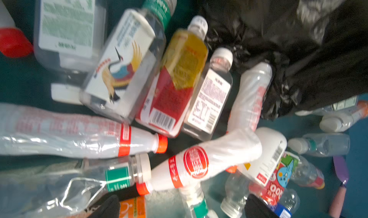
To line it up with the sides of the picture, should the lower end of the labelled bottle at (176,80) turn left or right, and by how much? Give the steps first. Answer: Ends: lower (157,132); upper (200,15)
Result: turn it right by 20 degrees
